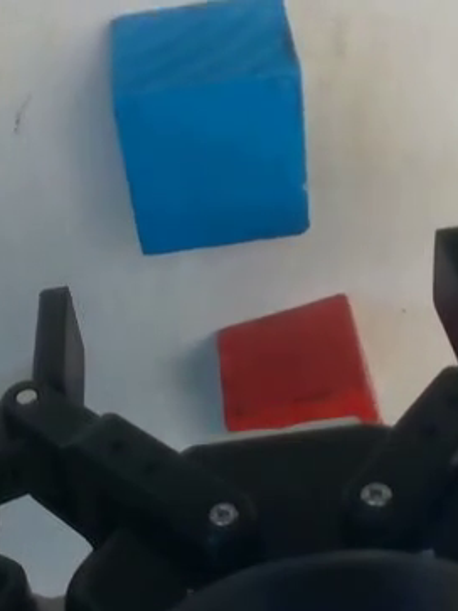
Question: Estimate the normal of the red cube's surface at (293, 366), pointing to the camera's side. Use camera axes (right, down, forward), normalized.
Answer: [-0.29, -0.73, -0.62]

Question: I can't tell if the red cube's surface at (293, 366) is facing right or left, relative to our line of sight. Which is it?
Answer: left

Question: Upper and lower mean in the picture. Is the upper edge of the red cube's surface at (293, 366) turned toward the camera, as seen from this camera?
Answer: no

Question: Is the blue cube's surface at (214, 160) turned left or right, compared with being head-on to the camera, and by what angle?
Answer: right by 3 deg

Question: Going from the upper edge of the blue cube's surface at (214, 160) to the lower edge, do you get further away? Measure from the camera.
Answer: yes

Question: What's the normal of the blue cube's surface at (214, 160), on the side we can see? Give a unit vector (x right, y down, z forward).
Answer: [0.05, 0.61, -0.79]

